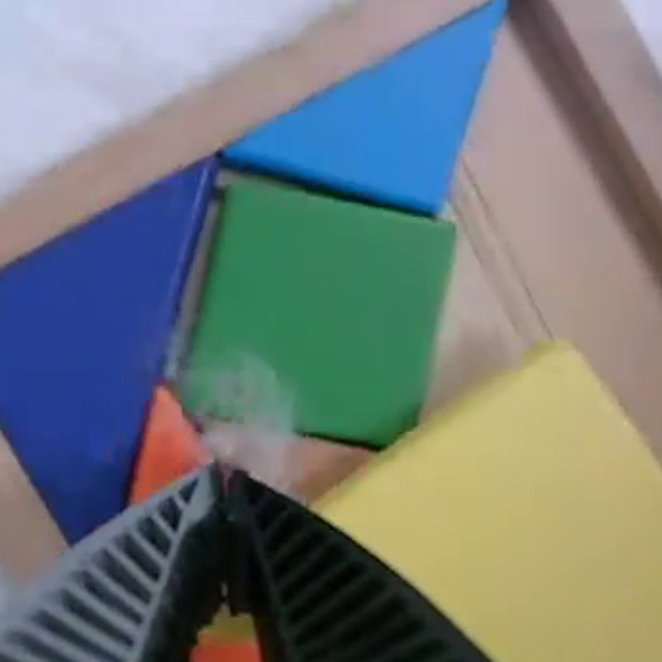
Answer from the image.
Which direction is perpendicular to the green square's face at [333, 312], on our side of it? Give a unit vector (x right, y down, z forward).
[0.10, 0.01, -1.00]
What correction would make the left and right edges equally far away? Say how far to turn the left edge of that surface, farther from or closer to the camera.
Turn it farther from the camera by 6 degrees.
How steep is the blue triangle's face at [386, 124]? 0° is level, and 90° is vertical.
1 degree.
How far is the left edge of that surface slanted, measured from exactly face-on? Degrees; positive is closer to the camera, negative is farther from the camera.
8
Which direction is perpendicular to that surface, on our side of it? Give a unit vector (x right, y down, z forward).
[0.08, -0.02, -1.00]
